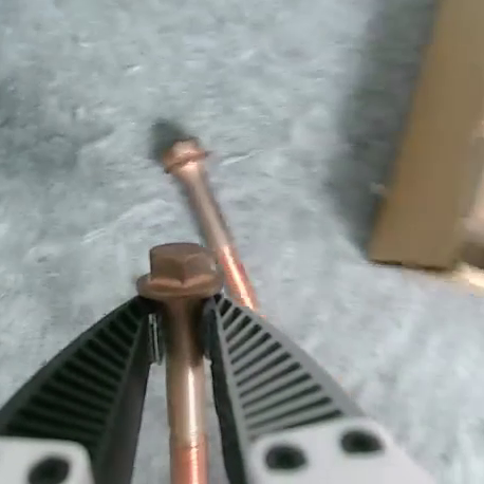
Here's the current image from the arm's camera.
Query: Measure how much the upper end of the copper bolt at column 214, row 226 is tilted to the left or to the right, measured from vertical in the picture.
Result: 23° to the left
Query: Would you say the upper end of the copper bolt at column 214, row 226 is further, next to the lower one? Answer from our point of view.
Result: No
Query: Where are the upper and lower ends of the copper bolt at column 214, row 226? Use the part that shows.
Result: column 178, row 141 and column 251, row 312
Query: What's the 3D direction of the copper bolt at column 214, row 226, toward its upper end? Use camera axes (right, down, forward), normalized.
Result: [-0.37, -0.90, -0.21]
